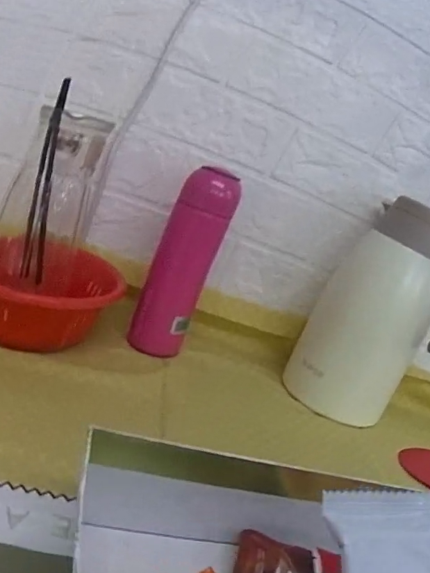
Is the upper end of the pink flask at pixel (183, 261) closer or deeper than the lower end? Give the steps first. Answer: Ends: upper (223, 169); lower (150, 356)
Axis, lower to upper (right, down, forward): [0.35, -0.92, -0.20]
Result: closer
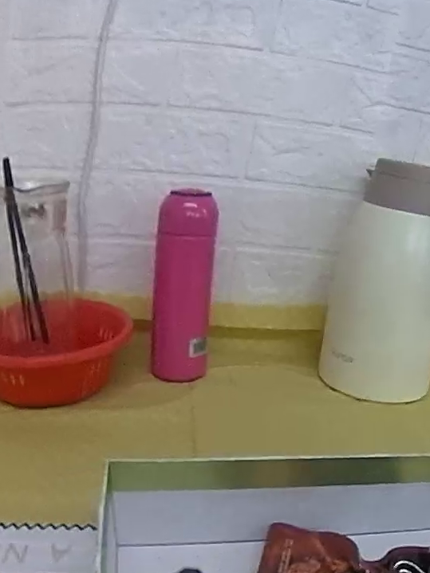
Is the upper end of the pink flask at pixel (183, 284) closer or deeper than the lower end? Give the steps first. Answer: Ends: upper (193, 189); lower (177, 381)
Axis, lower to upper (right, down, forward): [0.08, -0.97, -0.23]
Result: closer
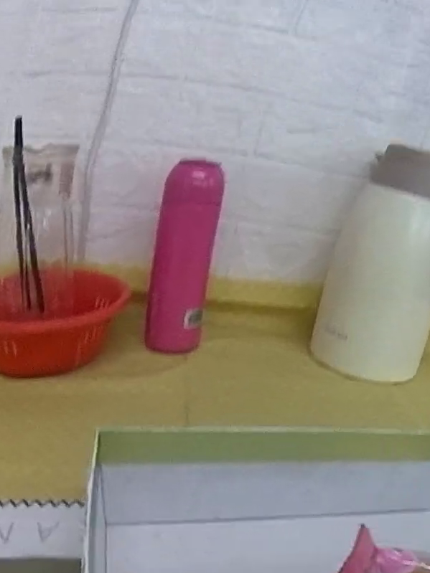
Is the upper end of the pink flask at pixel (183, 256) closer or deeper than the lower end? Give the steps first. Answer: Ends: upper (202, 160); lower (170, 352)
Axis, lower to upper (right, down, forward): [0.13, -0.96, -0.23]
Result: closer
